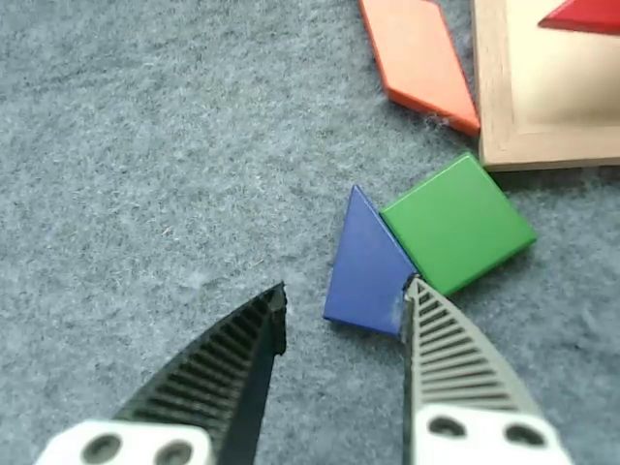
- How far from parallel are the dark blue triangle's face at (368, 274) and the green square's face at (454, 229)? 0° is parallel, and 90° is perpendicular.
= 3°
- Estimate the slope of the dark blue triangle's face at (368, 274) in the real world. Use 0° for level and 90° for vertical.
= 1°
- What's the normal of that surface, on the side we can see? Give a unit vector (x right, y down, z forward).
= (-0.26, -0.16, -0.95)
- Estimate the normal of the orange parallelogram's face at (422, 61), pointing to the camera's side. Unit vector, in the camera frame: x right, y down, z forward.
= (-0.20, -0.18, -0.96)
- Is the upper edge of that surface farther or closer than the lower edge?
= Farther
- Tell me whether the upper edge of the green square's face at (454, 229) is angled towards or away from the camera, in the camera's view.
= Away
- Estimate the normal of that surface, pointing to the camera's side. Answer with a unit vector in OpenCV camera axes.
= (-0.21, -0.18, -0.96)
